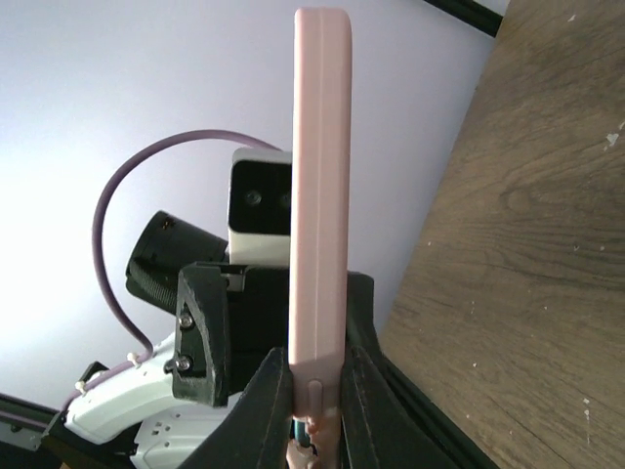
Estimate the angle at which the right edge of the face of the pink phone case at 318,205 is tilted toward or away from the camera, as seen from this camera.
0 deg
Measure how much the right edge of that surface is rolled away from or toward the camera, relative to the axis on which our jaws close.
1 deg toward the camera
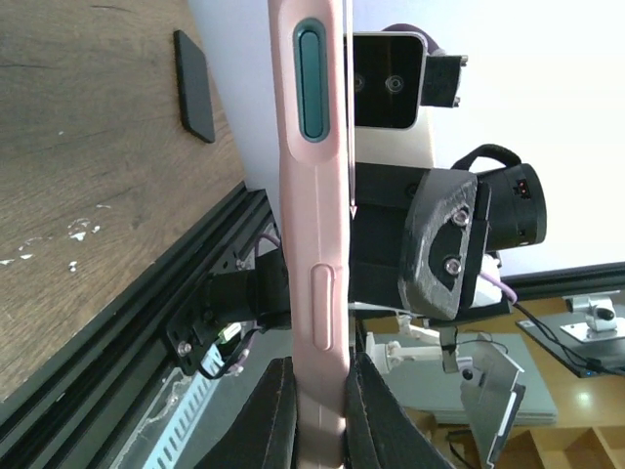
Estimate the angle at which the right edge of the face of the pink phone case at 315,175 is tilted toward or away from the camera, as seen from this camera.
3 deg toward the camera
